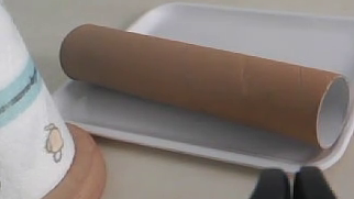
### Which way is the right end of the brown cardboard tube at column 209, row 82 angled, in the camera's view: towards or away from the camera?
Towards.

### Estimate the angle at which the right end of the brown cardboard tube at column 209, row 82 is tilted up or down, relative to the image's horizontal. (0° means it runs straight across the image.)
14° down.

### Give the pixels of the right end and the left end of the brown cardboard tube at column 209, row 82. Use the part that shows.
column 345, row 116 and column 61, row 45

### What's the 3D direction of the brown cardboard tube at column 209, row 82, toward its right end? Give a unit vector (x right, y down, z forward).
(0.76, 0.22, -0.62)

